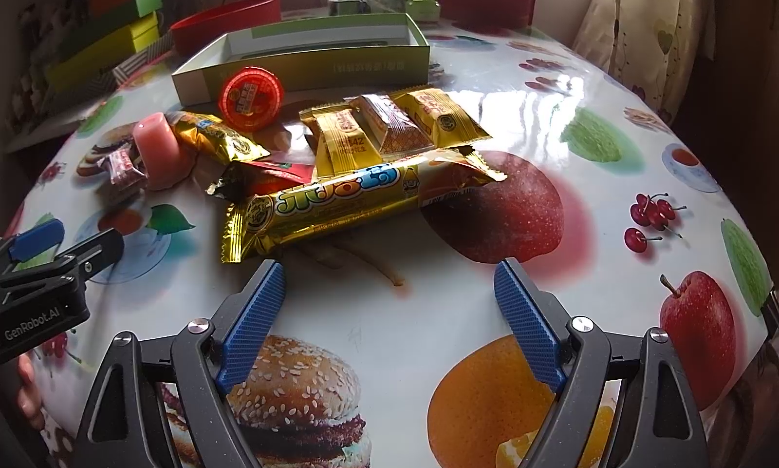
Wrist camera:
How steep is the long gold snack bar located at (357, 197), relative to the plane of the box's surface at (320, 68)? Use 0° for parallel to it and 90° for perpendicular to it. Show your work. Ends: right (500, 156); left (215, 238)
Axis, left to right (right, down, forward): [0.94, -0.30, 0.18]
Other normal: [0.07, 0.80, -0.60]
Result: 16 deg
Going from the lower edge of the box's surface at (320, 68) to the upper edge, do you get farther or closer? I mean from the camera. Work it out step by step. Normal (right, down, forward): [0.07, 0.80, -0.60]
Result: Closer
